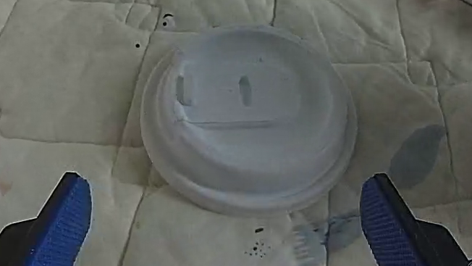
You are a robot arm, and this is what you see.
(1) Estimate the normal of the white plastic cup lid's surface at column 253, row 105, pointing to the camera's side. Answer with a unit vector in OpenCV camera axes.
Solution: (0.15, -0.48, -0.87)
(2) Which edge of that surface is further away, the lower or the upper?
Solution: Upper.
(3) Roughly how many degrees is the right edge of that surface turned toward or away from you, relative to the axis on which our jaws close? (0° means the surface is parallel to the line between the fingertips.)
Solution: 6° away.
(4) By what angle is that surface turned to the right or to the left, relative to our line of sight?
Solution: 12° right.
